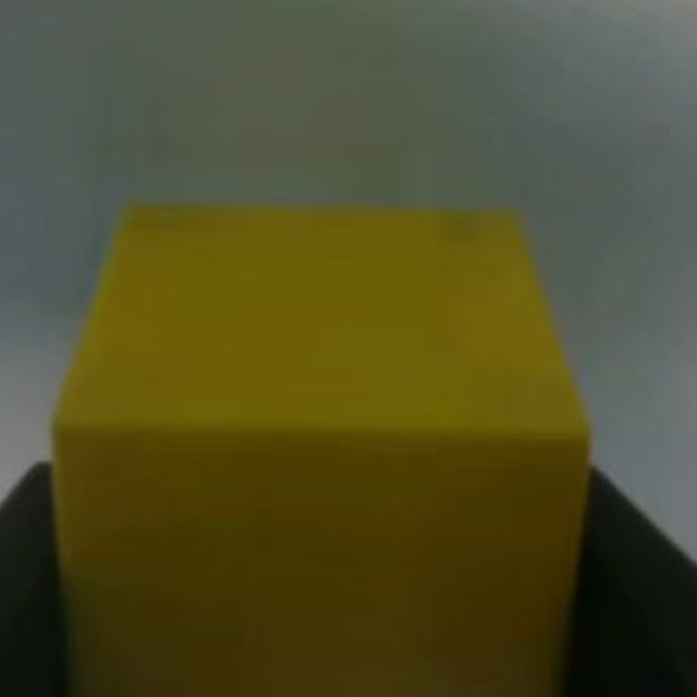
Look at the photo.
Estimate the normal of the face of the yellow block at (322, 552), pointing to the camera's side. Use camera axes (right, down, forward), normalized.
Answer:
(0.06, 0.43, -0.90)
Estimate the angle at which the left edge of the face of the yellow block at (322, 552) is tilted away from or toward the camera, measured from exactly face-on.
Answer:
toward the camera by 3°
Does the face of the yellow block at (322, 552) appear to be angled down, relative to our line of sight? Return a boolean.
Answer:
true
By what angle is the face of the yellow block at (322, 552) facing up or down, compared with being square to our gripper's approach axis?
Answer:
up by 4°
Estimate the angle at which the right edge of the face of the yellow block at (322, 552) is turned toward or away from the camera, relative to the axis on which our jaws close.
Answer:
0°
